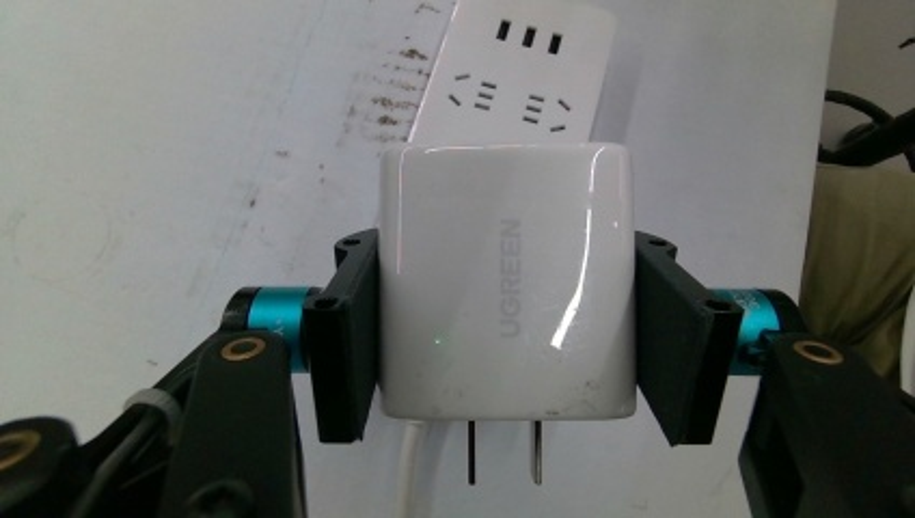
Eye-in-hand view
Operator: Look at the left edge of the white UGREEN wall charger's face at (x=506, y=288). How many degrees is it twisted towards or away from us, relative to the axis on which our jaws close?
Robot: away from us by 4 degrees
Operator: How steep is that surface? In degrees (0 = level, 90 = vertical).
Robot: 13 degrees
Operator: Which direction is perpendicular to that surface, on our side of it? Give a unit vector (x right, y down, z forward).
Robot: [-0.07, -0.01, -1.00]
